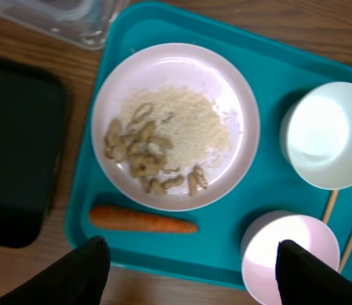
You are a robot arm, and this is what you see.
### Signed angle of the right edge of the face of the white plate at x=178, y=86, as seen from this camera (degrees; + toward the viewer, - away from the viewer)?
-6

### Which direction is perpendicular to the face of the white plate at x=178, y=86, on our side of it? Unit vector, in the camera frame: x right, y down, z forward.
[0.09, 0.13, -0.99]

